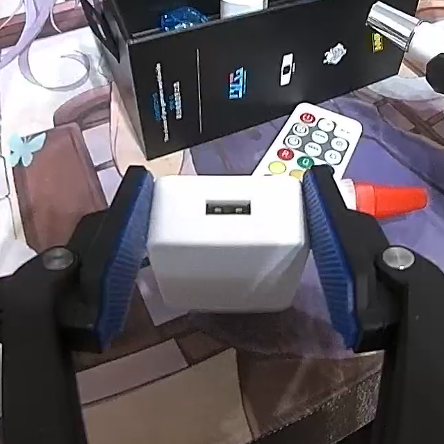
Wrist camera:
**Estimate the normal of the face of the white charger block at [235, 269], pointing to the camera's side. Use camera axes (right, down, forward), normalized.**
[0.00, 0.83, -0.55]

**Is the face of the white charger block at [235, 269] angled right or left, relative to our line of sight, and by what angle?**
Right by 3°.

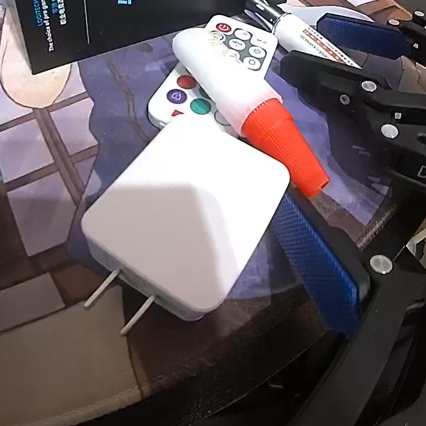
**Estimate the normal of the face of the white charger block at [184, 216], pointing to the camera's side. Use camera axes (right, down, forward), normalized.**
[0.20, -0.40, -0.89]

